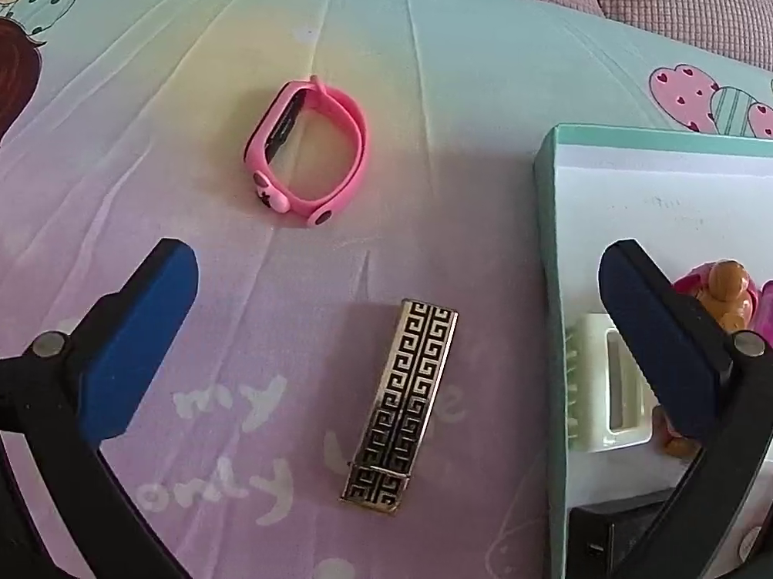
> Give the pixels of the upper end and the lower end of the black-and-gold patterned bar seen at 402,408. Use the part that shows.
436,304 and 366,509
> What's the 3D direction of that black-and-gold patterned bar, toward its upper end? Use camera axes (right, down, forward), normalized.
[0.31, -0.91, 0.28]
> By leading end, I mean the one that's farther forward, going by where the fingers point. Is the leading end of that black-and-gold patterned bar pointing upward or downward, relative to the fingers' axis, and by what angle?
Upward by 36°.
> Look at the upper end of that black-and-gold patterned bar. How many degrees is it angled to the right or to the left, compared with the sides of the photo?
To the right by 19°.
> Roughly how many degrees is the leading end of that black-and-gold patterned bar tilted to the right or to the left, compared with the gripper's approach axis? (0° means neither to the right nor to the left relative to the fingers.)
To the right by 21°.
